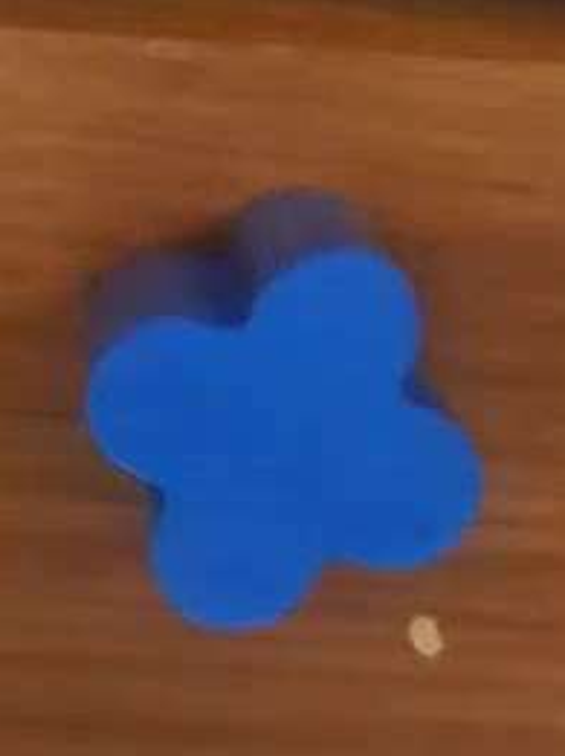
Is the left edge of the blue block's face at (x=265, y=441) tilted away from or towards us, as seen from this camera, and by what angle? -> Away by 2 degrees
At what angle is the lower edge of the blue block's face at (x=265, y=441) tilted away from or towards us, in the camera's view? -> Away by 15 degrees
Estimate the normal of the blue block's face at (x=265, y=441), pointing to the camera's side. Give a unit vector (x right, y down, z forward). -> (-0.02, 0.22, -0.97)
